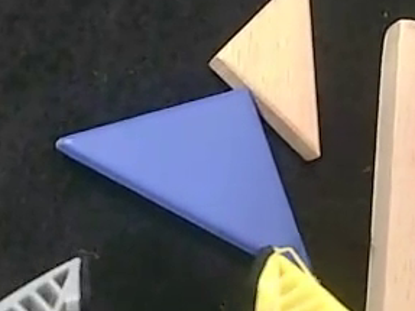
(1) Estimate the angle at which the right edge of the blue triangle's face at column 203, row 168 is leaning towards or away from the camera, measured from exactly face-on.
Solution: Away from the camera by 16 degrees
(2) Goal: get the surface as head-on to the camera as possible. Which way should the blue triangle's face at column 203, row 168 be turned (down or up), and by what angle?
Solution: Turn it down by 10 degrees
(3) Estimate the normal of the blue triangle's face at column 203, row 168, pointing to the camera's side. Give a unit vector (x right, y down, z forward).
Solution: [0.27, -0.18, -0.94]
